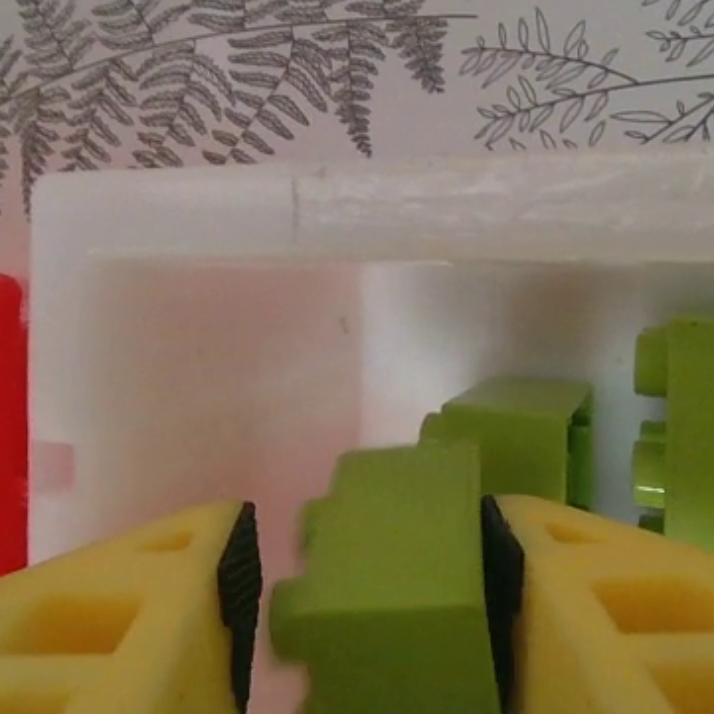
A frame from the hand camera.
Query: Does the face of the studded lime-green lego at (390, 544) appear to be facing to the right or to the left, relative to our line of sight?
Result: To the left
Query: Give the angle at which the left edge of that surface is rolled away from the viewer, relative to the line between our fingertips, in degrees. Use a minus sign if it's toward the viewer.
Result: 8
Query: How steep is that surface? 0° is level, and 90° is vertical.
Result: 70 deg
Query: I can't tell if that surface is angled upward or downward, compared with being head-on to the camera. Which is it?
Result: Upward
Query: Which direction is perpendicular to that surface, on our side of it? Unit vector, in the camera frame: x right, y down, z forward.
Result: [-0.15, -0.90, -0.41]
